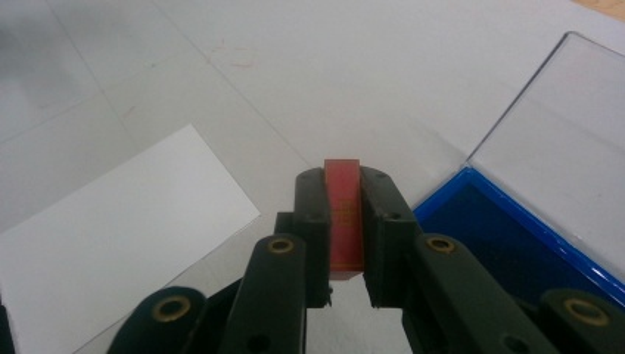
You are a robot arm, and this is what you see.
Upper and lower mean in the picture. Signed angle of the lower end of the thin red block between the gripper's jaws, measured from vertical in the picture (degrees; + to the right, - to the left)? 3
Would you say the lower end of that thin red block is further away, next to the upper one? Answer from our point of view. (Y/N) N
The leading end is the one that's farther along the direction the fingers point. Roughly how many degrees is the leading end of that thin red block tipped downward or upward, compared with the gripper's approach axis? 45 deg upward
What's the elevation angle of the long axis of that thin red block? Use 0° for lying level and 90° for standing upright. 4 deg
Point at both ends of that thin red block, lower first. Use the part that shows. (349, 279) and (342, 159)
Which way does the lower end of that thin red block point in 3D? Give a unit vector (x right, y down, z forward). [0.00, 0.89, -0.46]
